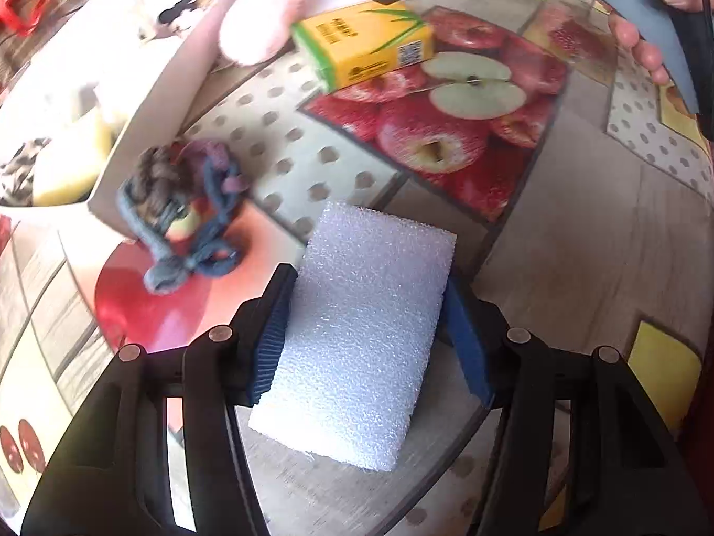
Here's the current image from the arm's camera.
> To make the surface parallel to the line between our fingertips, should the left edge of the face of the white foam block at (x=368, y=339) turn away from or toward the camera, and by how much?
Turn it 1° toward the camera
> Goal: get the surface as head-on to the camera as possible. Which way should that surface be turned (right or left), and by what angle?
0°
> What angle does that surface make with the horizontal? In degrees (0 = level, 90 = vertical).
0°
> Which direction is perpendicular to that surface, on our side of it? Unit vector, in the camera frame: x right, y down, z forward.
(-0.04, -0.27, -0.96)
